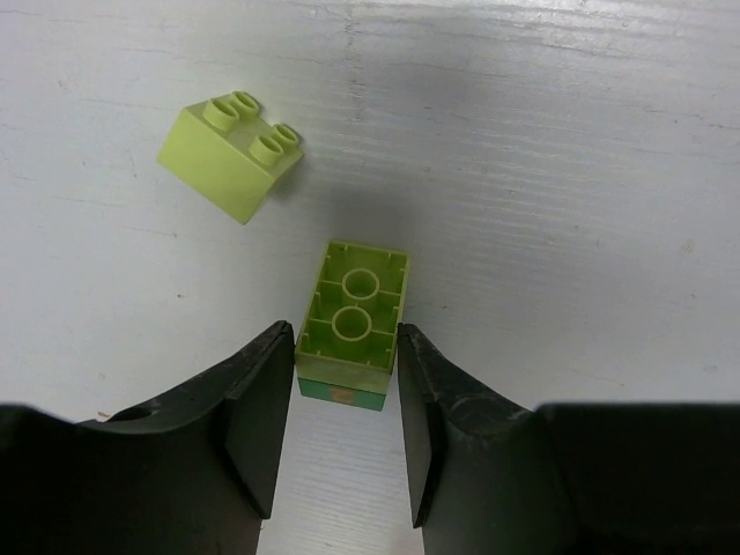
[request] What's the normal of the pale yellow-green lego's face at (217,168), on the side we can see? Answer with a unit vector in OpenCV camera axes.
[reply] (-0.13, 0.45, -0.88)
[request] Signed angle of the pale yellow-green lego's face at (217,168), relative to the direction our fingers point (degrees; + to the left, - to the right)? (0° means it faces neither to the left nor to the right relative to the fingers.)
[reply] 8
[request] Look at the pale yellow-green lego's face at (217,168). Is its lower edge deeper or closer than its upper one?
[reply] deeper
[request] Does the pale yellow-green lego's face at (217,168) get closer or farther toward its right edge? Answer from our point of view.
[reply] closer
